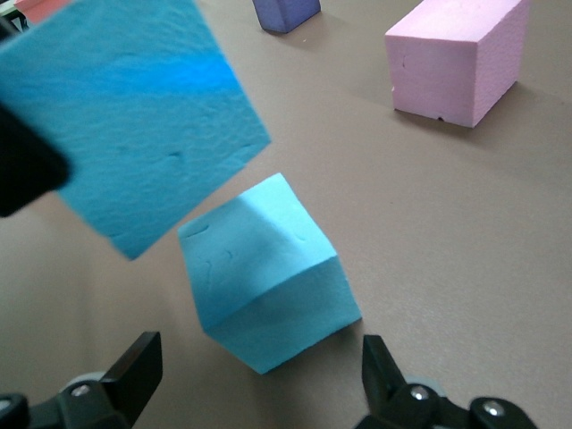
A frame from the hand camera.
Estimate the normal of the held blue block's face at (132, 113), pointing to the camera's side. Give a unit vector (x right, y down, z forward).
x=0.52, y=0.43, z=-0.74
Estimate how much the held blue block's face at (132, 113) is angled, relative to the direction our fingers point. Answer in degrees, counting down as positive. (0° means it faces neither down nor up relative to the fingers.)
25
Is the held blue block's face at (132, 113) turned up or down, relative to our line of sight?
Down.
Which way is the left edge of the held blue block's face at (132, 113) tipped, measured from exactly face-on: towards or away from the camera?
Towards.
